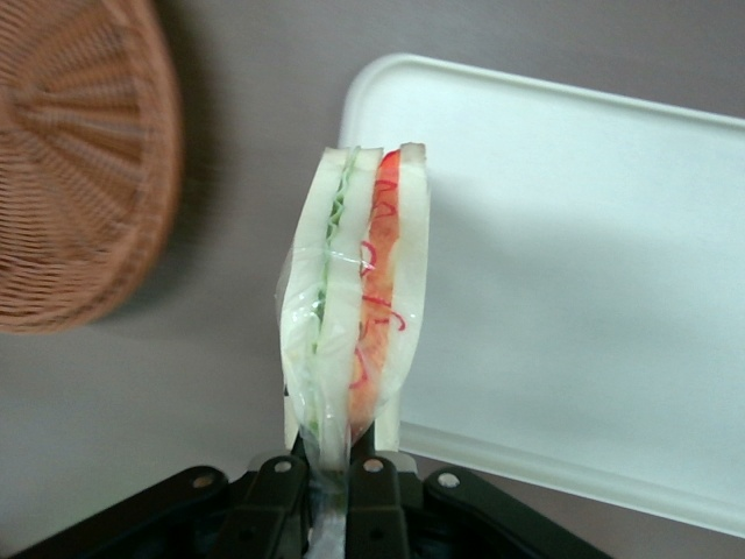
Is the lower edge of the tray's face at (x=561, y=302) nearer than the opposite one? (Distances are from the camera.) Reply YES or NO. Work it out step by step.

Normal (right, down, forward): (-0.16, 0.32, -0.93)
Result: NO

